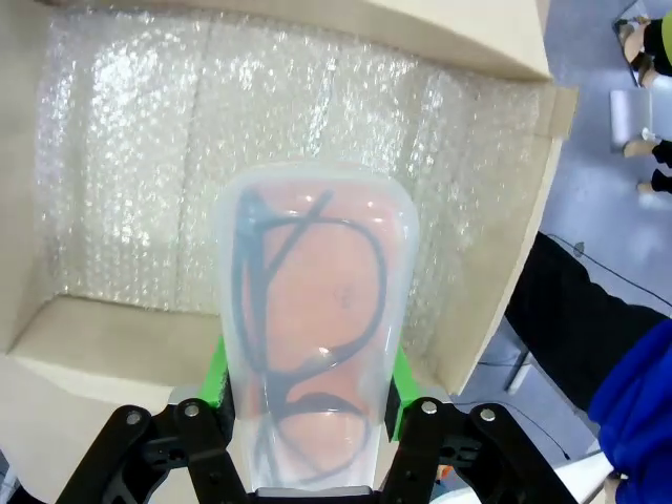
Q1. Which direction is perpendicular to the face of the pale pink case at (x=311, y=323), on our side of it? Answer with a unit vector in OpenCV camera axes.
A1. x=0.09, y=0.25, z=-0.97

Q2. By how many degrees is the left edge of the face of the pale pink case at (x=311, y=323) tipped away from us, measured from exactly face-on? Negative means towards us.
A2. -2

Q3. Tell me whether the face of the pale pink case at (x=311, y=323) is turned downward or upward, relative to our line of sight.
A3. down

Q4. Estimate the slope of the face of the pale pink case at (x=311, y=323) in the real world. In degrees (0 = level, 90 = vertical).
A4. 10 degrees

